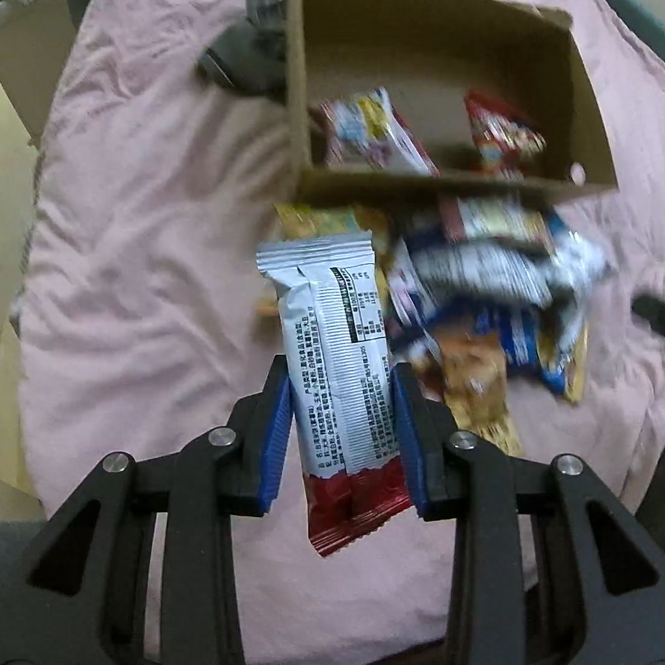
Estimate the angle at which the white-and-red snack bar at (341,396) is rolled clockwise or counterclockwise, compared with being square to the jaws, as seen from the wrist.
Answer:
9° CCW
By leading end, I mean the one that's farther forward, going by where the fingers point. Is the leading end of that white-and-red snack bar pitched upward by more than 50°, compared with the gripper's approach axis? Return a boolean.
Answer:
true
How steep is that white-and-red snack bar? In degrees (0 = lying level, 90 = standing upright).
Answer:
7°
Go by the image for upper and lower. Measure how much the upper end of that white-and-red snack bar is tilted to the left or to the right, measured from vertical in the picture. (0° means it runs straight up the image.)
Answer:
7° left
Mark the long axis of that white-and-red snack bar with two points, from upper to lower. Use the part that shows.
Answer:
(321,236) and (362,553)
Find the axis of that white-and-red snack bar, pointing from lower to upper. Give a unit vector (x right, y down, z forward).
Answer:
x=-0.12, y=-0.98, z=0.13
